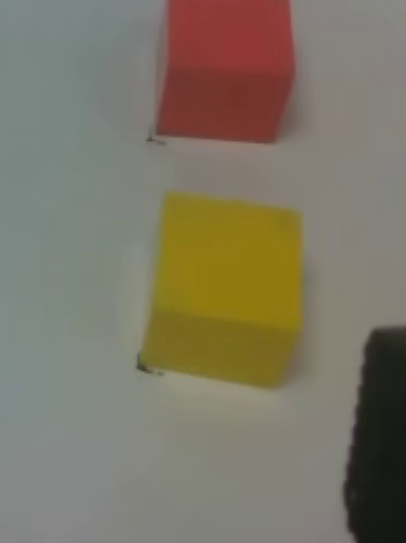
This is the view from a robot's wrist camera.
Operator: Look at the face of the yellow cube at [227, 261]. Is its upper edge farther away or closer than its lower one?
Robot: farther away
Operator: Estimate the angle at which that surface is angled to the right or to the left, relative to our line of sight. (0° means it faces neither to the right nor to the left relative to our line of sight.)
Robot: 10 degrees to the right
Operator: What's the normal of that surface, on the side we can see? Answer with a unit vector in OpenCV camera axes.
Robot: x=0.14, y=-0.51, z=-0.85
